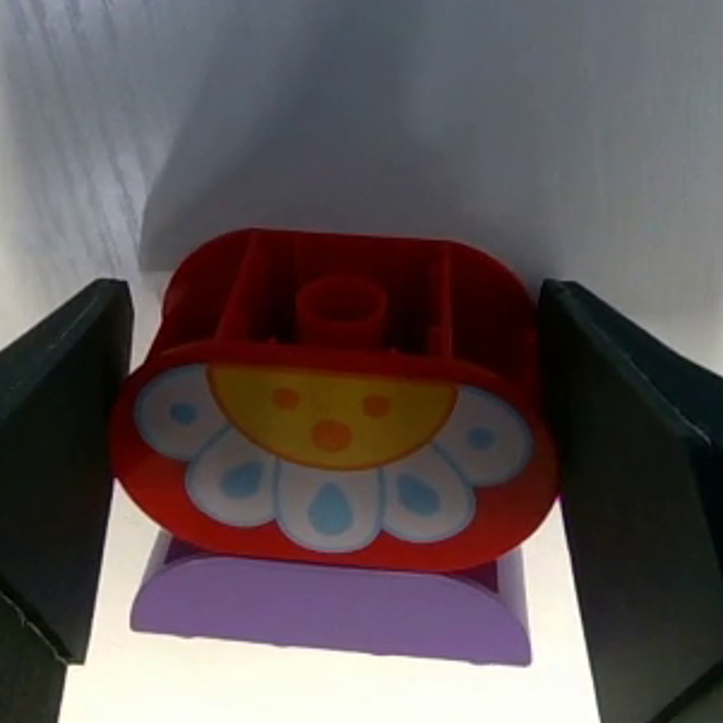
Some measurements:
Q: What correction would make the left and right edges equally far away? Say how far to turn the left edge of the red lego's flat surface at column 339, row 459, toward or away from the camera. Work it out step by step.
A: Normal (right, down, forward): (-0.08, 0.58, -0.81)
Result: Turn it 7° toward the camera
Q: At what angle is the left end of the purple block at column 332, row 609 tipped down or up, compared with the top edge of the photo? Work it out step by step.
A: Ends: left column 135, row 590; right column 529, row 627
Result: 5° up
